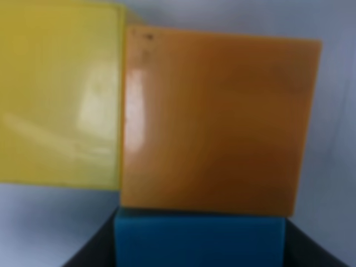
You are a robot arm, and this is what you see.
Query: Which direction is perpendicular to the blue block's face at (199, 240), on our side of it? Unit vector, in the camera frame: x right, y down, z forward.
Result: x=0.00, y=0.25, z=-0.97
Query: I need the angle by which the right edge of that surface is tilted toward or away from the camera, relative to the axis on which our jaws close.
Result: toward the camera by 1°
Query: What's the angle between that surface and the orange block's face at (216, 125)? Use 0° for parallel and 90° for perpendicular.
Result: 1°
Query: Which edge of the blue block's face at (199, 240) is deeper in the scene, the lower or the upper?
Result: the lower edge
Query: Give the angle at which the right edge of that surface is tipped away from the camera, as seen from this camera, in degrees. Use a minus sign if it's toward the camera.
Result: 4
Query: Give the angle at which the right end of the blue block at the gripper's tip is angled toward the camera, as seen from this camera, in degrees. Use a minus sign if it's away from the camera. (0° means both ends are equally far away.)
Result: -3
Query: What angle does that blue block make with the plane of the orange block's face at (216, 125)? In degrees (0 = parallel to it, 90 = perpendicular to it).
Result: 0°
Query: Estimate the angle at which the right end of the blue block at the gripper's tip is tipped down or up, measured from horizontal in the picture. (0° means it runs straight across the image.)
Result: 0°
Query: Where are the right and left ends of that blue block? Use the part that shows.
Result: (286, 240) and (114, 241)
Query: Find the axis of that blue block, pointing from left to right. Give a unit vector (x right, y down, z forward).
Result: x=1.00, y=-0.01, z=-0.01
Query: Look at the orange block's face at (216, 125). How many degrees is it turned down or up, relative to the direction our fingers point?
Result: up by 7°
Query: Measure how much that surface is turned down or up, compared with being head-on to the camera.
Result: down by 14°
